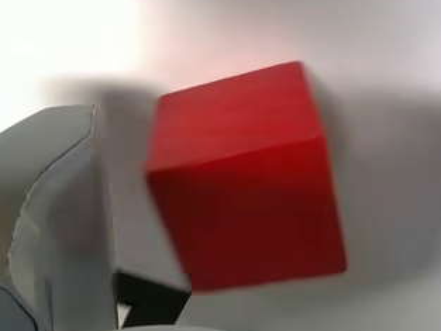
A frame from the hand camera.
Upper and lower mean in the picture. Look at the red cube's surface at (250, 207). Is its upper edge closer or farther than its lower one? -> Closer.
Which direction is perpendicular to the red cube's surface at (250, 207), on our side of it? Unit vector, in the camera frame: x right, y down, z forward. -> x=0.04, y=0.46, z=-0.88
